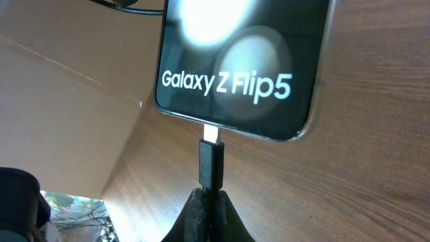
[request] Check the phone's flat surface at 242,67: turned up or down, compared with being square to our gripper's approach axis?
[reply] up
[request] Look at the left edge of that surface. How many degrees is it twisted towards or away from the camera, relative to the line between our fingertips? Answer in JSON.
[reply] {"direction": "away", "degrees": 38}
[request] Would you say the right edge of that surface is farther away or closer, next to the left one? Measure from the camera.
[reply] closer
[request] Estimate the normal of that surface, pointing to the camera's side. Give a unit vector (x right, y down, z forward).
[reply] x=-0.61, y=0.01, z=-0.79
